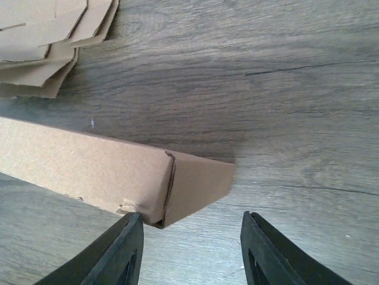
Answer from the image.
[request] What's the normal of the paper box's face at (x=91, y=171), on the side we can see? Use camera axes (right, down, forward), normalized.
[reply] x=-0.36, y=-0.21, z=-0.91
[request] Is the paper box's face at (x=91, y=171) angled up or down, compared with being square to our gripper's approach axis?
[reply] Up.
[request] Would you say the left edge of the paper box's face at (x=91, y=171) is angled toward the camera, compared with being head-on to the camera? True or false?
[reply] False.
